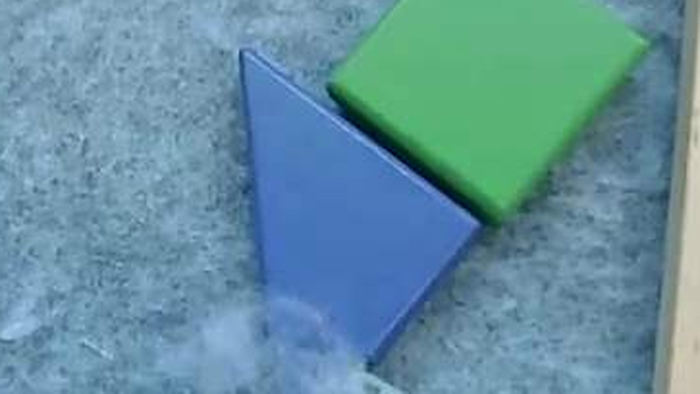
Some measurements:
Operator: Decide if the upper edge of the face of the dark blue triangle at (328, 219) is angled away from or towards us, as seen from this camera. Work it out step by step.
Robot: Normal (right, down, forward): x=-0.05, y=-0.21, z=-0.98
Result: Away.
